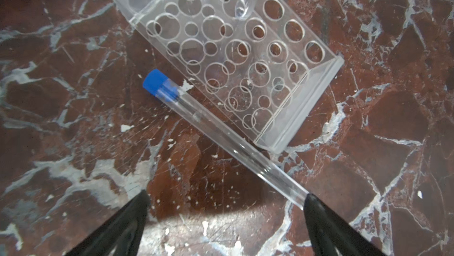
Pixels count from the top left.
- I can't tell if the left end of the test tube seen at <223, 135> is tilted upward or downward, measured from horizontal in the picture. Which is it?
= up
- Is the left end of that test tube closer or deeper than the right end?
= closer
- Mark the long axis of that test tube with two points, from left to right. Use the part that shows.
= <147, 75> and <306, 202>
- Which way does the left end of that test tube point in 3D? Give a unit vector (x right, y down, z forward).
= x=-0.78, y=-0.59, z=-0.20
